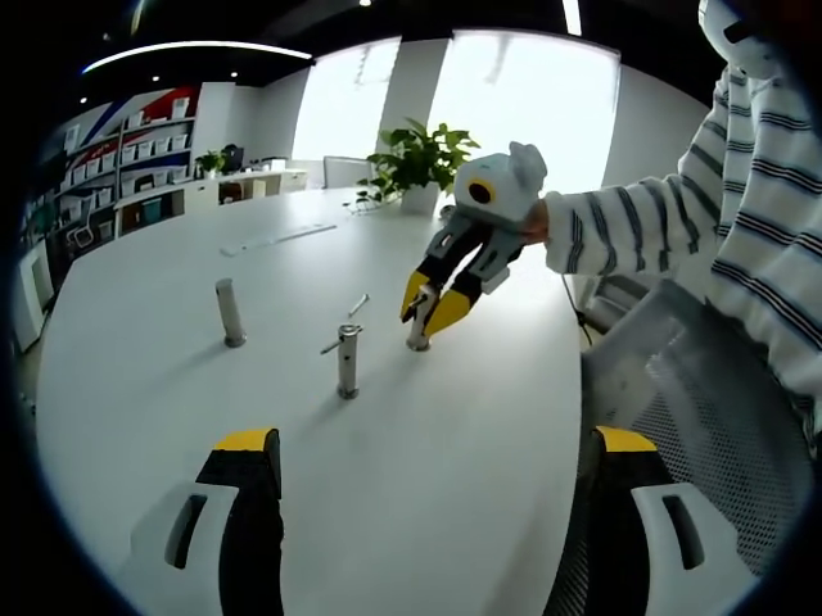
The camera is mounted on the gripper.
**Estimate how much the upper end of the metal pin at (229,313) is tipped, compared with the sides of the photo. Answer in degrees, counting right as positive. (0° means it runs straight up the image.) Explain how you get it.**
Ends: upper (222,279); lower (237,346)
Result: -13

